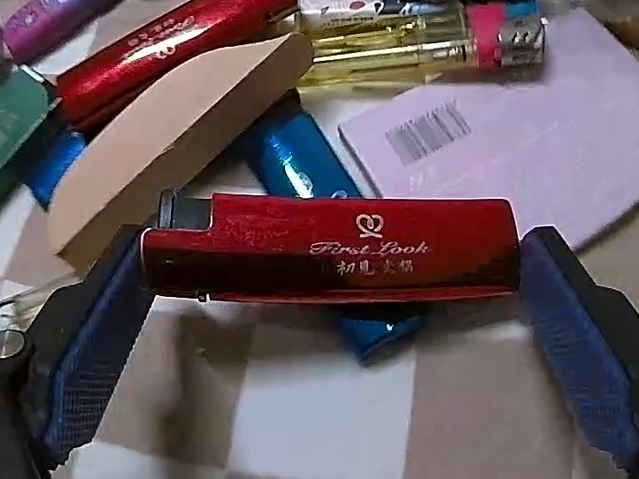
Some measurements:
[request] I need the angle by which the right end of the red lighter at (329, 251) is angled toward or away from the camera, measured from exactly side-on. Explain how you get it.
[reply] Ends: right (518, 246); left (140, 243)
Axis, left to right (right, down, forward): x=1.00, y=0.01, z=0.05
Result: Away by 4°.
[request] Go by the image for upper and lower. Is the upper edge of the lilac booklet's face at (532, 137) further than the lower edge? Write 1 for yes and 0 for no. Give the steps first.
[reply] Normal (right, down, forward): x=-0.12, y=-0.34, z=-0.93
Result: 1
